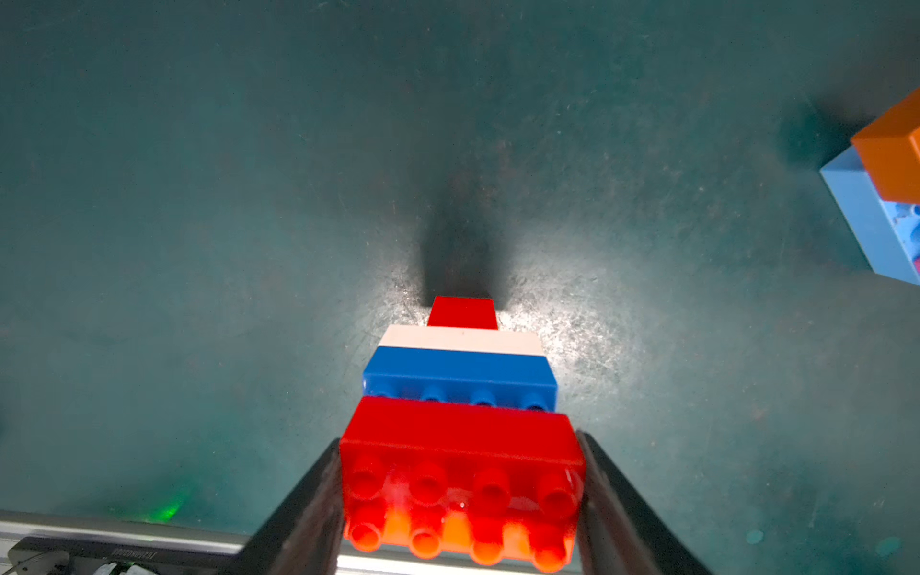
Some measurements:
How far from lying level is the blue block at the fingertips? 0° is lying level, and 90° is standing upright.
1 degree
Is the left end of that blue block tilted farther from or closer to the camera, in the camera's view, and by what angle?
0 degrees
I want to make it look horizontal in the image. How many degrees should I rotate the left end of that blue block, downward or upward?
turn it 4 degrees down
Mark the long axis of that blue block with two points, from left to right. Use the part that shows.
(364, 371) and (557, 384)
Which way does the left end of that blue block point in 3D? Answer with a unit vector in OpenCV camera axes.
x=-1.00, y=-0.06, z=0.01
